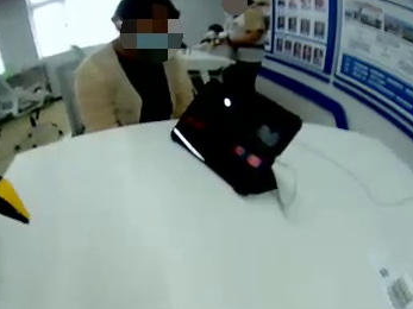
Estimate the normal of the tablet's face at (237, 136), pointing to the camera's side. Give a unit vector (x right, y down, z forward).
x=-0.62, y=-0.34, z=-0.71
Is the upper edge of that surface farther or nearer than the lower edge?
farther
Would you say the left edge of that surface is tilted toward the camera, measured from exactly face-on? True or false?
false
